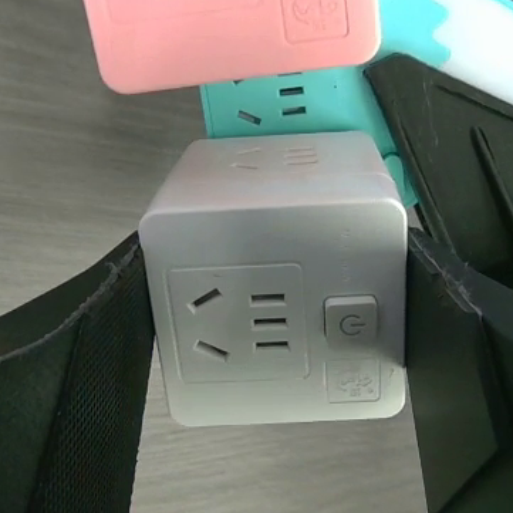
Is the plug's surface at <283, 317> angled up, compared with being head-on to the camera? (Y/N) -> N
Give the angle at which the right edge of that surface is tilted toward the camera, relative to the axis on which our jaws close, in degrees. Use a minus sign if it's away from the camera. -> 1
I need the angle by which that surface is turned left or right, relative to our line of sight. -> left by 2°
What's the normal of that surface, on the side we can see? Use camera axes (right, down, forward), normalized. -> [-0.07, 0.39, -0.92]
